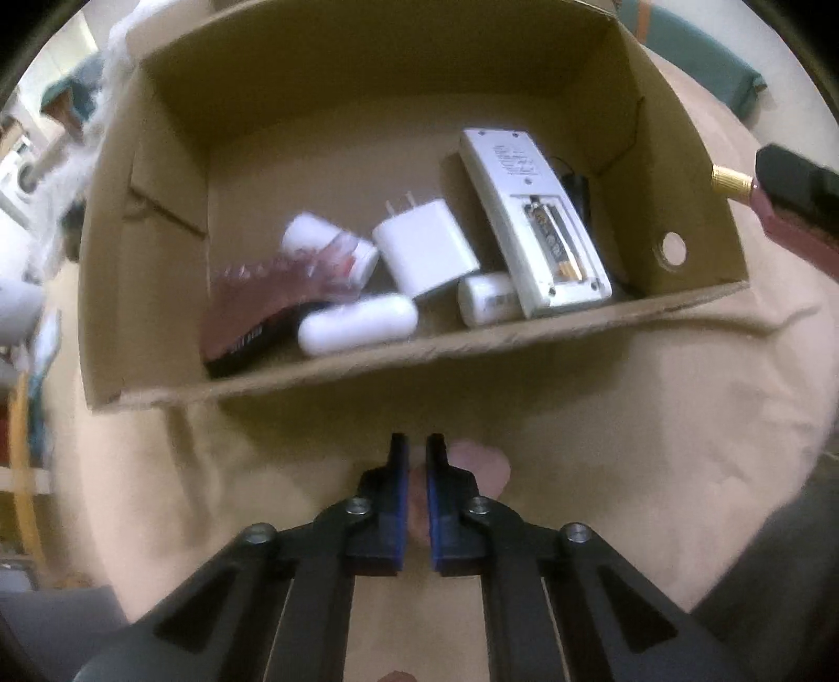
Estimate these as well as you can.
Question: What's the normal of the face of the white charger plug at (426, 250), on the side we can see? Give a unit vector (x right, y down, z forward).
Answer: x=0.03, y=-0.13, z=-0.99

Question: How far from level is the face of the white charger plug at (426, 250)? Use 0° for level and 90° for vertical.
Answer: 13 degrees

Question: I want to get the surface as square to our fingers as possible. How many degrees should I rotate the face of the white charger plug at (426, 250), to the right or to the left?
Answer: 0 degrees

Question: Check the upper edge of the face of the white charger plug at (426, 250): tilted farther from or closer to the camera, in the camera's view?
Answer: Farther from the camera

